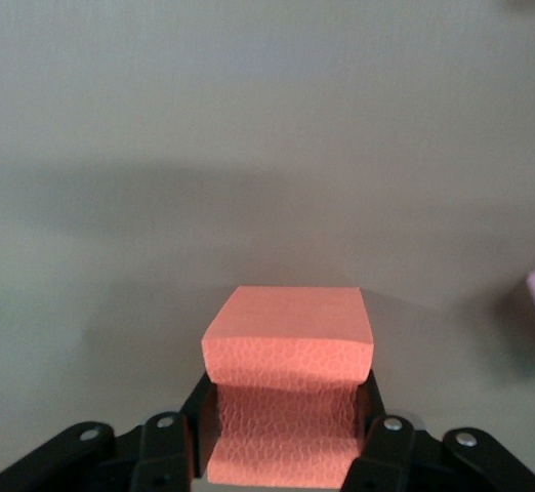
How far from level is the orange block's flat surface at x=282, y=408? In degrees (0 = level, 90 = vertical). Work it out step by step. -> Normal (right, down, forward): x=-0.14, y=0.21, z=-0.97
Up: x=-0.16, y=0.33, z=-0.93
Result: 8°
